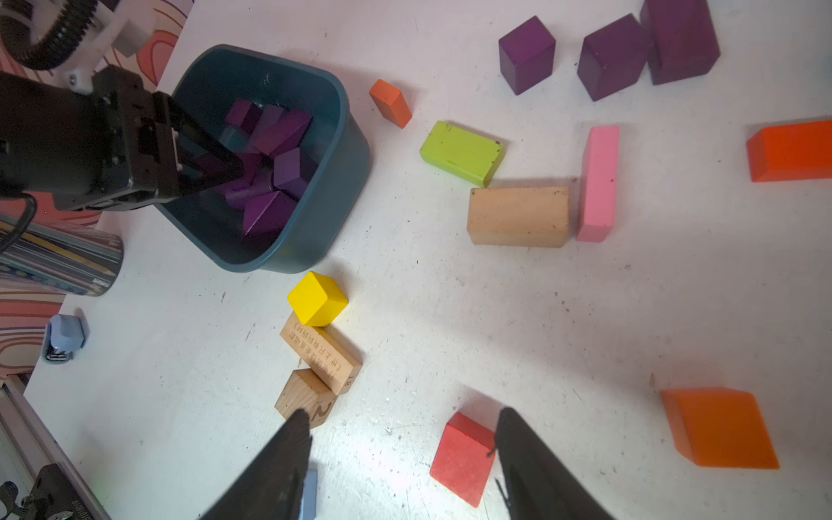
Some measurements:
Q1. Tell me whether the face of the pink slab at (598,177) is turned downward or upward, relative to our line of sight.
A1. up

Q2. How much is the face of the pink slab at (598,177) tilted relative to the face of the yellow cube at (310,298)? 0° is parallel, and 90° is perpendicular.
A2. 3°

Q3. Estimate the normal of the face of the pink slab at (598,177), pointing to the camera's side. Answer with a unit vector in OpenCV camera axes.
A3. x=-0.33, y=-0.24, z=-0.91

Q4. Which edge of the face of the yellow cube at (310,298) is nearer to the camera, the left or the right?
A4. the right edge

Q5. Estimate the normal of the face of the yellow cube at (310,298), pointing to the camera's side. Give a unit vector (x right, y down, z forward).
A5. x=-0.31, y=-0.20, z=-0.93

